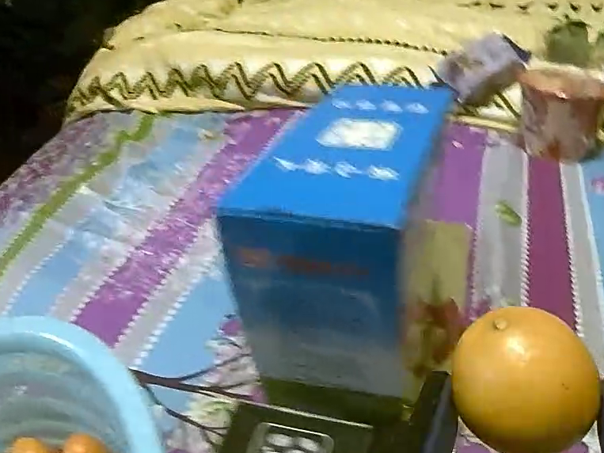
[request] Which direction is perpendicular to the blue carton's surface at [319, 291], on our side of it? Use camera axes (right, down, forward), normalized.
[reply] x=-0.33, y=0.52, z=-0.78
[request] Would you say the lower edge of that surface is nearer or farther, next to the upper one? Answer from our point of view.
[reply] farther
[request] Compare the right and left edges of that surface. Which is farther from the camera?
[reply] the left edge
